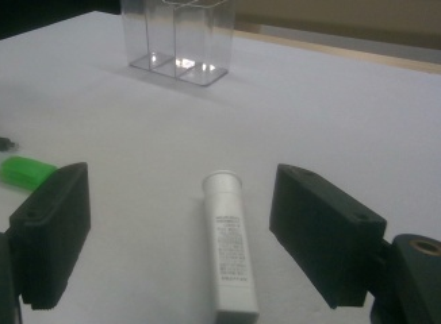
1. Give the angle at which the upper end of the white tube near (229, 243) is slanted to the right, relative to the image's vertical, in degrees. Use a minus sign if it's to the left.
-8
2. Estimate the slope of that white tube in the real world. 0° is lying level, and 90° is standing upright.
1°
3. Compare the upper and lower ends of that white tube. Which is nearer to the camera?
the lower end
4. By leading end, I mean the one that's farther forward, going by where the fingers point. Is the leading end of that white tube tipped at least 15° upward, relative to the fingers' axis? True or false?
true
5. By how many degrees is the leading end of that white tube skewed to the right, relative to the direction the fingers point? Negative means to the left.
4
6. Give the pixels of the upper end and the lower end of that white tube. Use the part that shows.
(218, 172) and (241, 323)
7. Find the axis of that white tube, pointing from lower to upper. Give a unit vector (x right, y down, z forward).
x=-0.11, y=-0.67, z=0.74
